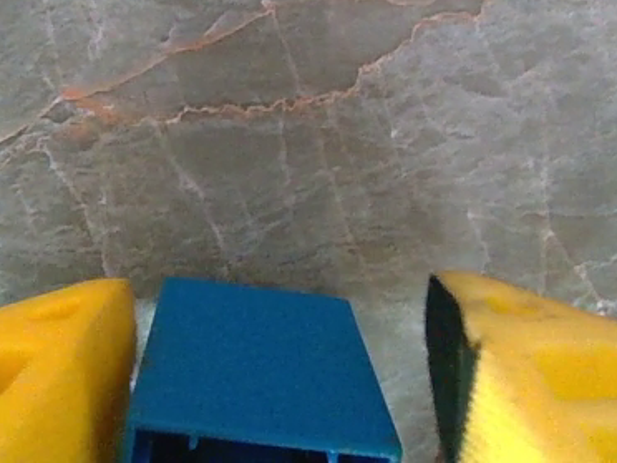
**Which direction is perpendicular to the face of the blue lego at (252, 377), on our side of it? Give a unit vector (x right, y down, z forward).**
(0.15, -0.93, -0.32)

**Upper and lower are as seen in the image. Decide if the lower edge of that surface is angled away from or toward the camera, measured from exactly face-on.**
Toward

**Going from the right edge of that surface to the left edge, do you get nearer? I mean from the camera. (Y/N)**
Y

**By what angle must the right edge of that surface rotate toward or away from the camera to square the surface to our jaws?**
Turn it 9° toward the camera

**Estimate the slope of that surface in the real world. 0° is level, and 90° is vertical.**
89°

